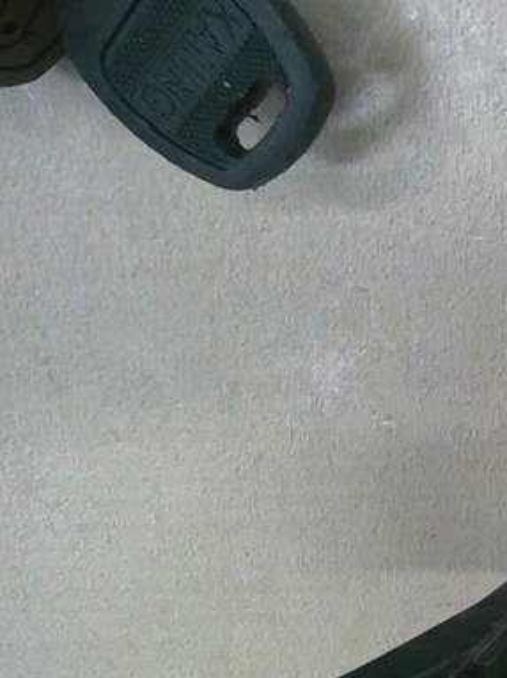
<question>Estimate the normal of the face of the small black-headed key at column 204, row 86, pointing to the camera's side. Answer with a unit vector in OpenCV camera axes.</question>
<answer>(-0.50, 0.40, -0.77)</answer>
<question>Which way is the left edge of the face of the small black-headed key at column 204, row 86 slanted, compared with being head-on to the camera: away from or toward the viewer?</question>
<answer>away from the viewer</answer>
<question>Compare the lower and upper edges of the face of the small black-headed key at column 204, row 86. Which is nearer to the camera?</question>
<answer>the upper edge</answer>
